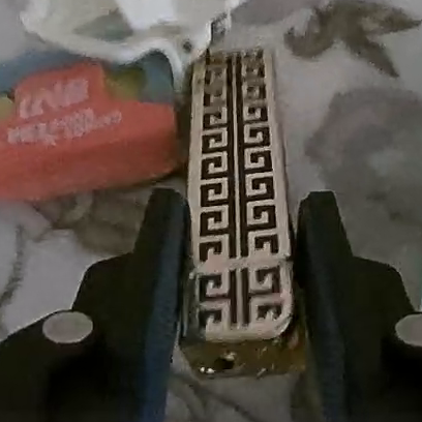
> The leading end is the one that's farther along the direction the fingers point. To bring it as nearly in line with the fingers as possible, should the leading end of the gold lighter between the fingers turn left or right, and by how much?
Turn it 1 degree right
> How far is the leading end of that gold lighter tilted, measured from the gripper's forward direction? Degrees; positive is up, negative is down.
23
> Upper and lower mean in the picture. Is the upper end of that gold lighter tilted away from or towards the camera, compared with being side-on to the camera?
Away
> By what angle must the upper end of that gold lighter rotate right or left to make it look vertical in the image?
Turn it 2 degrees right
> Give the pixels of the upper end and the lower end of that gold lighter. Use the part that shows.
x=233, y=49 and x=242, y=375
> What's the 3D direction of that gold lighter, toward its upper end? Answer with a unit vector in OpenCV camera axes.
x=0.01, y=-0.80, z=0.60
